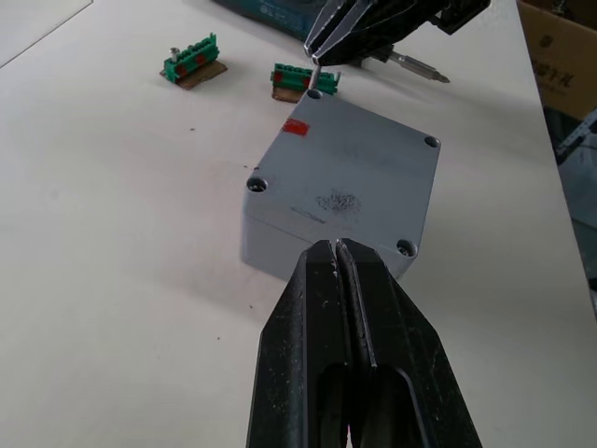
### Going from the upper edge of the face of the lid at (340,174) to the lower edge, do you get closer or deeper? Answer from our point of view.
closer

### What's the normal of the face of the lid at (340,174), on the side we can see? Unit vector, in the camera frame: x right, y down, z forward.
(0.15, -0.57, -0.81)

